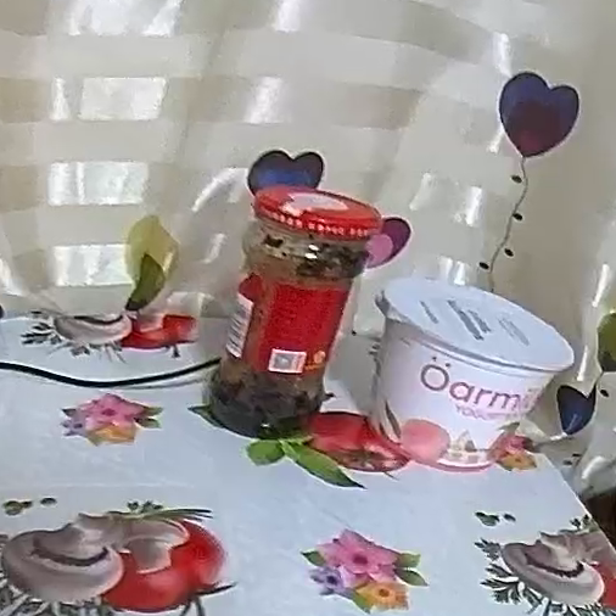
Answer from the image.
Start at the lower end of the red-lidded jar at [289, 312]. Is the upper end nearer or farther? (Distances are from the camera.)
nearer
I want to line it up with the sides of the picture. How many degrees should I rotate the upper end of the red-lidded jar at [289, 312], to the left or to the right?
turn it 16 degrees to the left
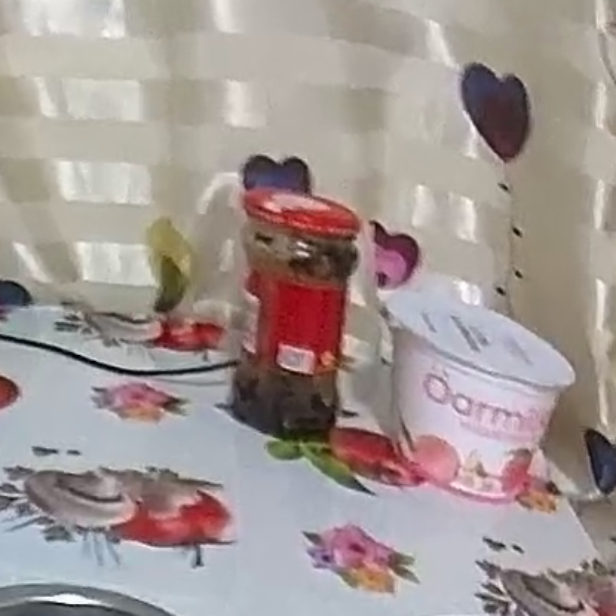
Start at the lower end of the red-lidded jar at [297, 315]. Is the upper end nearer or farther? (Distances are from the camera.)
nearer
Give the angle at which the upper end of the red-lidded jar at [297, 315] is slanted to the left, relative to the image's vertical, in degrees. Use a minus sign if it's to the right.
-5
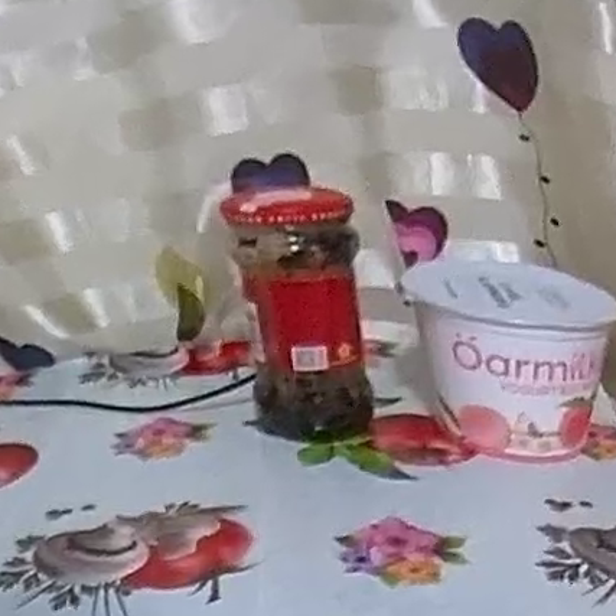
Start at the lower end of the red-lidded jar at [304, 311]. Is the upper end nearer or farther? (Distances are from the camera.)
nearer
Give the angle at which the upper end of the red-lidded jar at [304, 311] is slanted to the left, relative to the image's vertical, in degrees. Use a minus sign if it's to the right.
6
